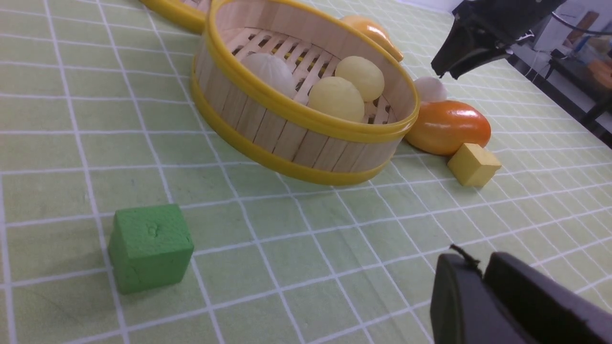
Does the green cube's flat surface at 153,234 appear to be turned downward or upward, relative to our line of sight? upward
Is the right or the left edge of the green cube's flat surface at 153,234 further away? the right edge
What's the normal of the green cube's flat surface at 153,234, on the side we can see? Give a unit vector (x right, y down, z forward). x=0.40, y=-0.69, z=-0.61
